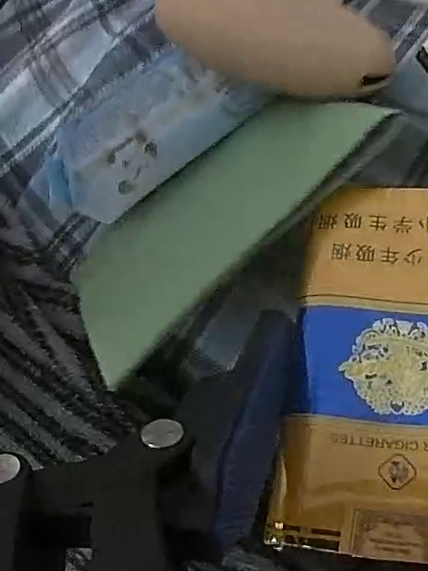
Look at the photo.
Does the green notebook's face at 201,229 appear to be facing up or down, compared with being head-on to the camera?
Up
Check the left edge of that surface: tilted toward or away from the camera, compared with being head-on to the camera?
Away
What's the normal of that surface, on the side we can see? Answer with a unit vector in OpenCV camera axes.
[-0.57, -0.57, -0.59]
